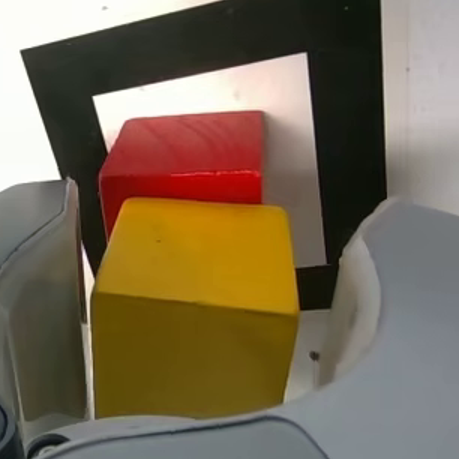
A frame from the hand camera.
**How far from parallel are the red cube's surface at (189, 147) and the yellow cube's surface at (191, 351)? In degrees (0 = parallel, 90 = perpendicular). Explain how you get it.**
Normal (right, down, forward): (-0.04, -0.85, -0.53)
Other normal: (-0.03, 0.47, -0.88)
Result: 86 degrees.

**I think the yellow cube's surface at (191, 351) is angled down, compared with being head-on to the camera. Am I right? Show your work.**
Normal (right, down, forward): (-0.03, 0.47, -0.88)
Result: Yes.

